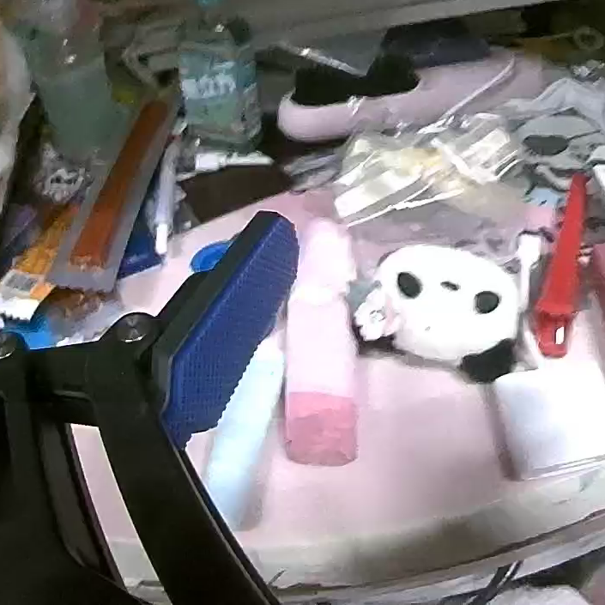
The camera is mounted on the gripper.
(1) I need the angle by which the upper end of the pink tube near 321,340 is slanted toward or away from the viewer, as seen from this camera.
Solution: away from the viewer by 27°
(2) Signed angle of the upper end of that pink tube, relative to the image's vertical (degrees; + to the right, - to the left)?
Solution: 2
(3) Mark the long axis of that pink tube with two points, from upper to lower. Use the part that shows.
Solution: 330,213 and 320,466
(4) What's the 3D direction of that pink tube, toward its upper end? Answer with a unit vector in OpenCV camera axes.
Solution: (0.10, -0.86, 0.49)
